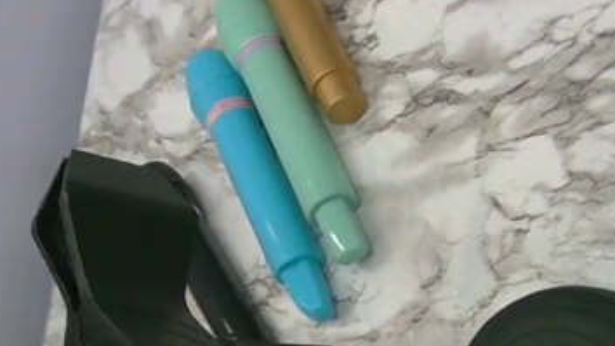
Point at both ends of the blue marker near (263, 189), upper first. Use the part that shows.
(198, 51) and (325, 320)
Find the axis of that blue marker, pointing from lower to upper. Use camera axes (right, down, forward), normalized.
x=-0.38, y=-0.71, z=0.60
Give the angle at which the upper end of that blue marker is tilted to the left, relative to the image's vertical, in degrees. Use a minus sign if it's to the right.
25
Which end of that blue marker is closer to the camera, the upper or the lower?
Lower
